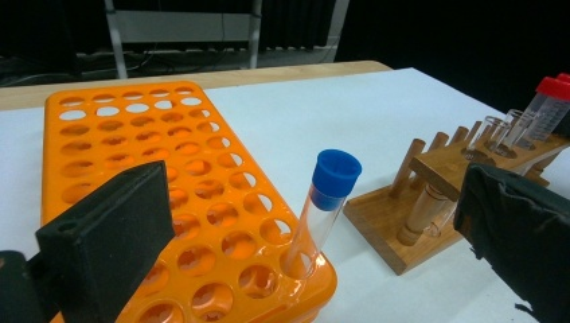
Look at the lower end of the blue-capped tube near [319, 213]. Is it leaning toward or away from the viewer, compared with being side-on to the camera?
Away from the viewer.
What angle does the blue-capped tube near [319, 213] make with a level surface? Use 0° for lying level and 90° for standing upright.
87°.
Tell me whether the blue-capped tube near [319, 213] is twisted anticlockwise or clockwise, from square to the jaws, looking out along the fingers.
Clockwise.
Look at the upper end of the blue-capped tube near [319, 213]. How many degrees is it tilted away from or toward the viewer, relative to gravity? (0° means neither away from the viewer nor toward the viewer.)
2° toward the viewer.
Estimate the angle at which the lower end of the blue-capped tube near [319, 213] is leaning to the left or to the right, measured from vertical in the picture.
23° to the left.
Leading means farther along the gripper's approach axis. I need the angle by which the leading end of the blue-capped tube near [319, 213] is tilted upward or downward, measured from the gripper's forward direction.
67° downward.
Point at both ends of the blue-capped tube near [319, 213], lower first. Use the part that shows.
[291, 277] and [345, 152]
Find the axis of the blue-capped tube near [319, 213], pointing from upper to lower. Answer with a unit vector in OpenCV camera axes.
[-0.19, 0.74, 0.64]
